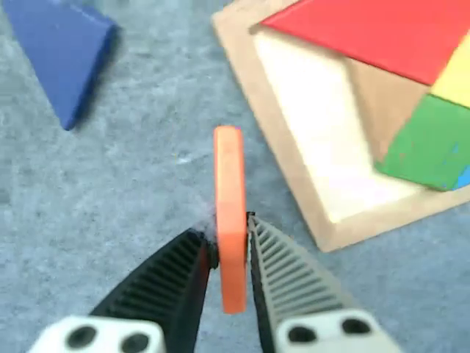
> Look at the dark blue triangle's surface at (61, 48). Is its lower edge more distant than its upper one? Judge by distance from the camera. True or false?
True.
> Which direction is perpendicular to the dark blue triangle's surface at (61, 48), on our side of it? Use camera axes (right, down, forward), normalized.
(-0.01, 0.52, -0.86)
